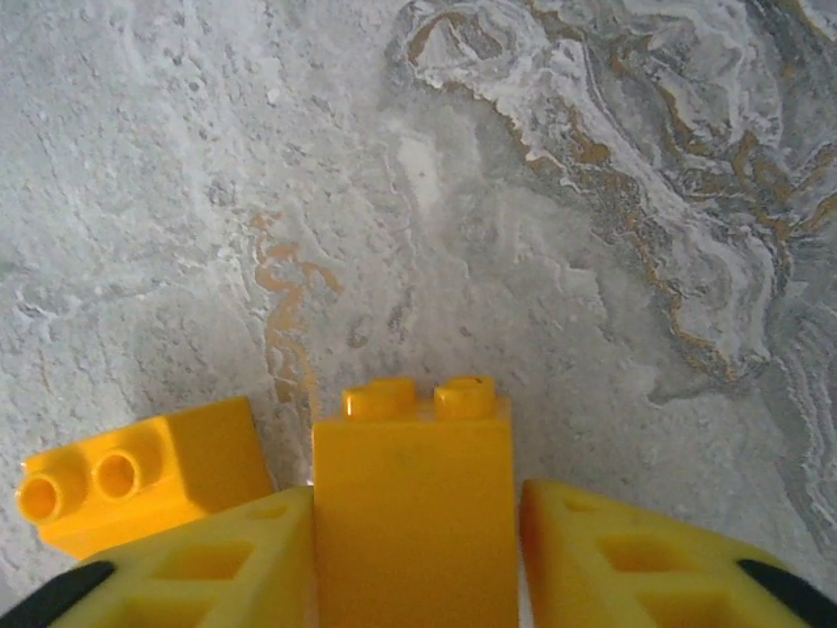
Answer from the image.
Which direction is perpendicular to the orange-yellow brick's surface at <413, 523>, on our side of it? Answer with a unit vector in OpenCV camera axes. [-0.11, 0.00, -0.99]
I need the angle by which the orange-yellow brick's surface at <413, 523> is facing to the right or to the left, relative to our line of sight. 7° left
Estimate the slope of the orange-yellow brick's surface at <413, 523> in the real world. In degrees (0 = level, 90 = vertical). 5°
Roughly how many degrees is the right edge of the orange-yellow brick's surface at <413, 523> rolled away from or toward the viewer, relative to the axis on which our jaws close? 6° toward
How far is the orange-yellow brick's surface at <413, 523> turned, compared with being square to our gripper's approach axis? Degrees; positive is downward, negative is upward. -25
